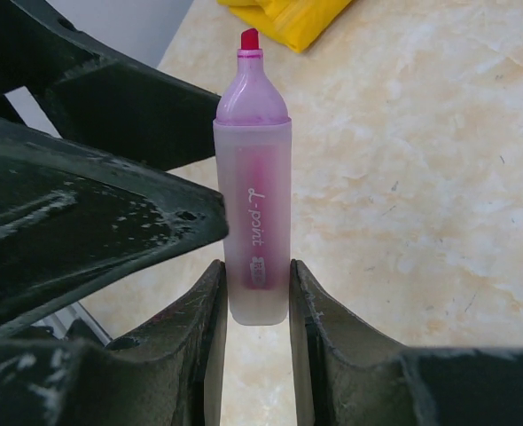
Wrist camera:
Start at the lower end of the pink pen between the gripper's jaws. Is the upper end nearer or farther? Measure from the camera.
Nearer
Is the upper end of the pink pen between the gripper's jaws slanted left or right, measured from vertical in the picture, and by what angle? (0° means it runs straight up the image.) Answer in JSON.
{"direction": "left", "degrees": 3}
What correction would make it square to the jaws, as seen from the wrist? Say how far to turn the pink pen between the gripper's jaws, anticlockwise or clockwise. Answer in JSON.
{"turn": "clockwise", "degrees": 2}
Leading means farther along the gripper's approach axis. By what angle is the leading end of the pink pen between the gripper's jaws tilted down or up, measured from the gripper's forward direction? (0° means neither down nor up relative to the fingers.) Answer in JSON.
{"direction": "up", "degrees": 65}
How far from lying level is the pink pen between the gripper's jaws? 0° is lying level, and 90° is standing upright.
40 degrees
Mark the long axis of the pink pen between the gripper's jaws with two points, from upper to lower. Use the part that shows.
(248, 29) and (261, 325)
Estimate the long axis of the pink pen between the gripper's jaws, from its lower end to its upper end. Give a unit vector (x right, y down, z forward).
x=-0.04, y=-0.91, z=-0.41
